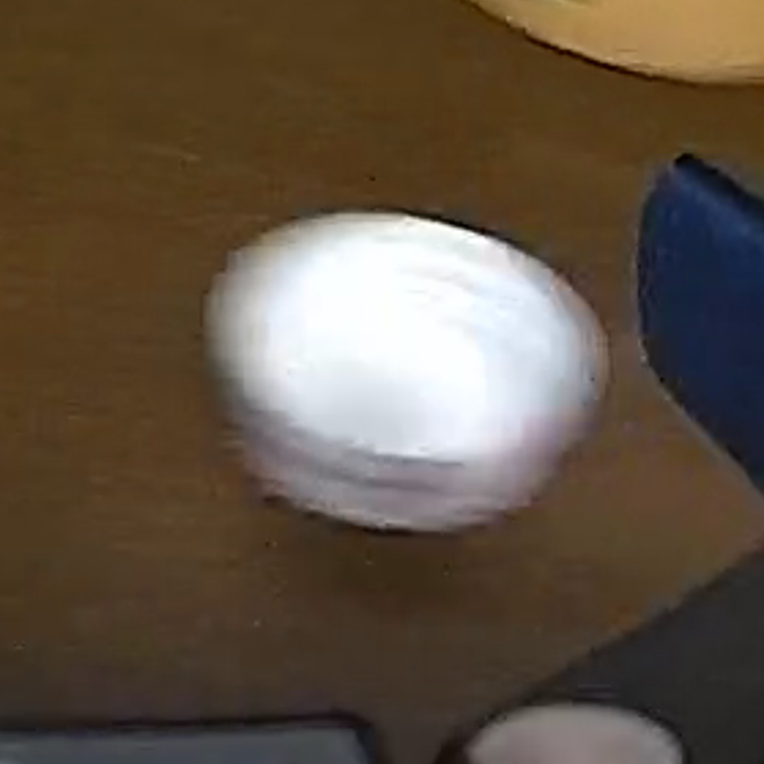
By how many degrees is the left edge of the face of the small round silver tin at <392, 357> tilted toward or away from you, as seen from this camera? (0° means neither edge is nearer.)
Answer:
toward by 8 deg
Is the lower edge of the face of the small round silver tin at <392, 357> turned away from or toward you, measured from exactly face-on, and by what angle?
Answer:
toward by 41 deg
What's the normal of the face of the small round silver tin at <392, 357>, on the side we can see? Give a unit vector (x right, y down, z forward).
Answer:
[0.10, -0.64, -0.76]
